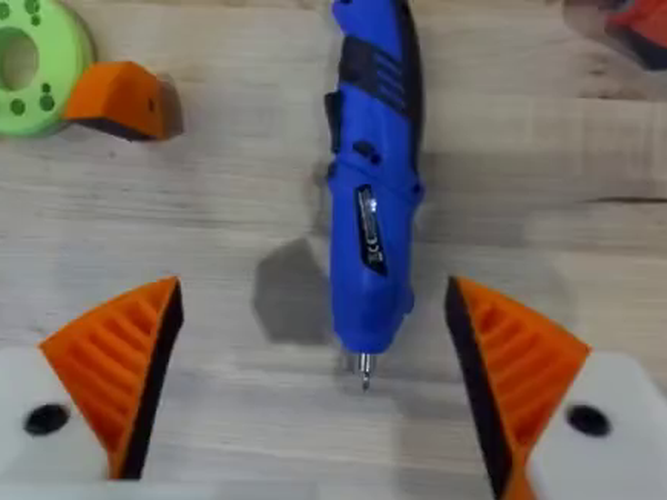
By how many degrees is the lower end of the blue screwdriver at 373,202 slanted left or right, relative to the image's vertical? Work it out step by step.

Ends: lower 364,388; upper 382,0
Result: 3 degrees left

